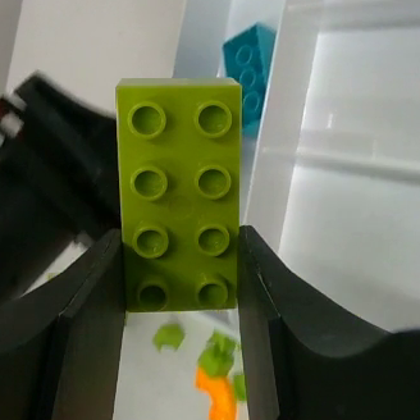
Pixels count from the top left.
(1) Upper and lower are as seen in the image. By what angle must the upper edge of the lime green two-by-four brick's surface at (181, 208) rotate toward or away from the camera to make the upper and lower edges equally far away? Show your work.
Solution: Normal (right, down, forward): [0.08, 0.34, -0.94]
Result: turn it 20 degrees away from the camera
